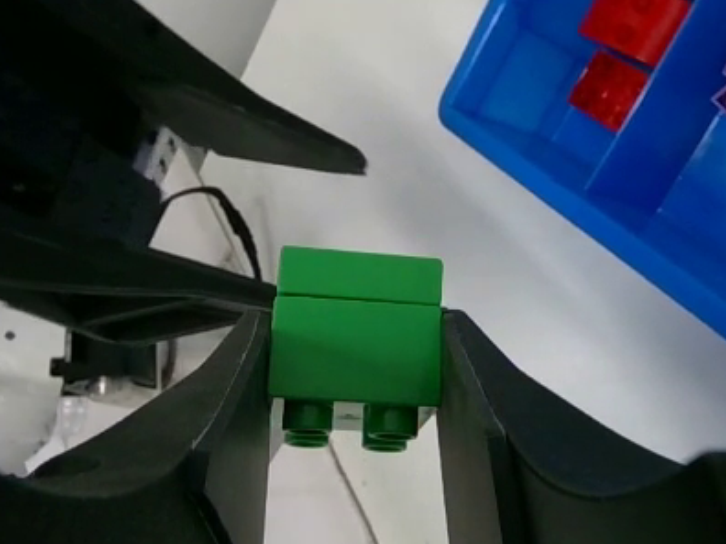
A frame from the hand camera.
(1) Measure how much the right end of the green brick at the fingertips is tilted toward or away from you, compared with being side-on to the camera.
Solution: 2° away.
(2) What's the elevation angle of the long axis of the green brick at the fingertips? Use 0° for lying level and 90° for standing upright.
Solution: 55°.
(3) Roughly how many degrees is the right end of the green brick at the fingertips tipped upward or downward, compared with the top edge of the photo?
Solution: 4° down.
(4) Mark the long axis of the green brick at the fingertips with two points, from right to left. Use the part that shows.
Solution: (442,282) and (278,271)
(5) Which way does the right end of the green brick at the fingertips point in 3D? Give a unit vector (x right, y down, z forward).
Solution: [1.00, 0.07, 0.04]
